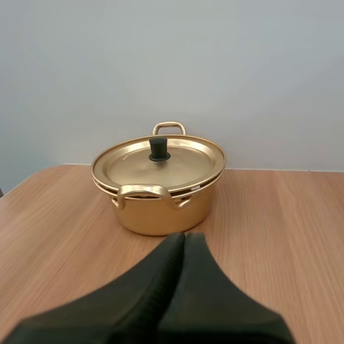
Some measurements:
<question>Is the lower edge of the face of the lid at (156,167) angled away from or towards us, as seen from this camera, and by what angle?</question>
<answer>towards by 65 deg</answer>
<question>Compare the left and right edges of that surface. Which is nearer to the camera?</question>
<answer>right</answer>
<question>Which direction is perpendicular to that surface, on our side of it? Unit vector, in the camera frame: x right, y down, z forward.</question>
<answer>(-0.07, -0.90, -0.44)</answer>
